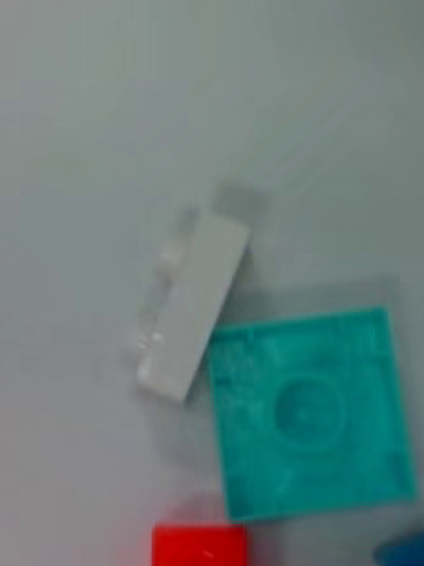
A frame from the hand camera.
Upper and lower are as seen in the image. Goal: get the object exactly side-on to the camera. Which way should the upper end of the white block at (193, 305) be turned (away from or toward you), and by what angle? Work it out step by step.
Ends: upper (229, 220); lower (156, 392)
Axis, lower to upper (right, down, forward): (0.38, -0.90, 0.20)
Result: turn it 10 deg toward me

